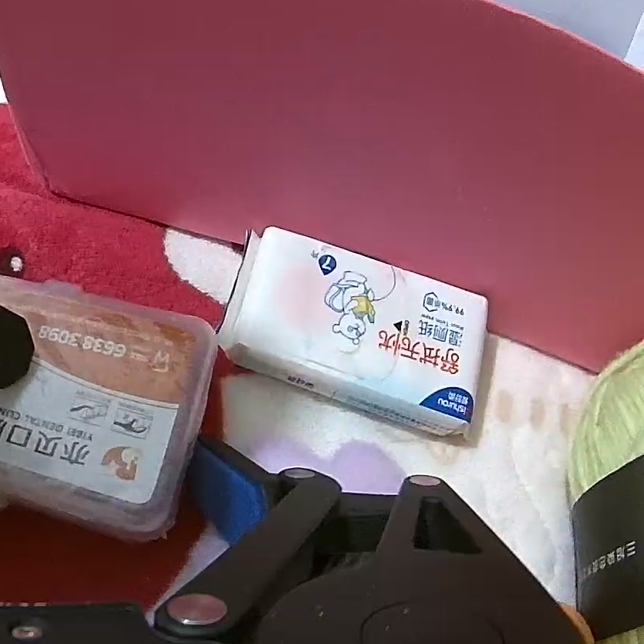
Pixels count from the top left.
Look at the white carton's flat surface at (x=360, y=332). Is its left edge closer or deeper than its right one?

Closer

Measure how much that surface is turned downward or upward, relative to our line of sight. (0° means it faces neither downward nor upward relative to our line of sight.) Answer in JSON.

{"direction": "up", "degrees": 22}

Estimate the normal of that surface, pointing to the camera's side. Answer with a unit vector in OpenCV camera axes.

x=0.17, y=-0.39, z=-0.91

